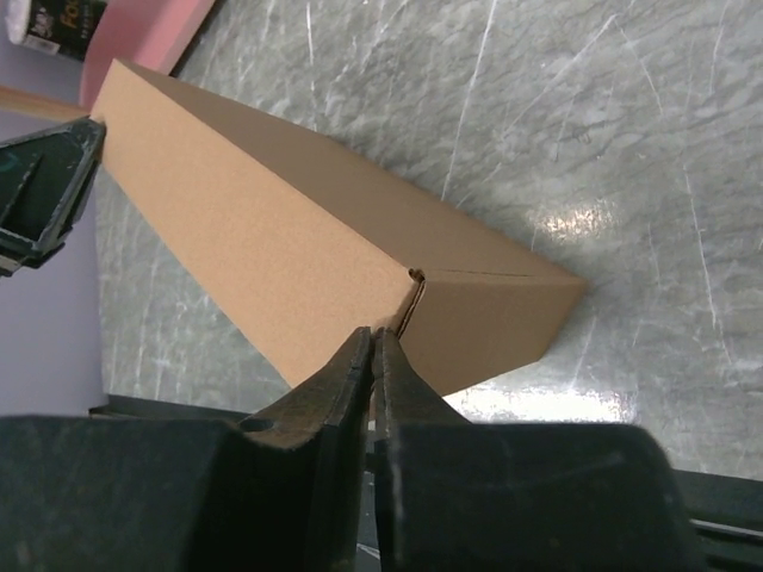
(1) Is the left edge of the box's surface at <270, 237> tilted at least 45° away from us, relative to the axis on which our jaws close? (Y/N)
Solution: N
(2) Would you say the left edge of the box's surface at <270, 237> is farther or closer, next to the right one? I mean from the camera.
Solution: farther
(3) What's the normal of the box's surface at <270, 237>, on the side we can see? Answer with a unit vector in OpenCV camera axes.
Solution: [-0.59, -0.06, -0.80]
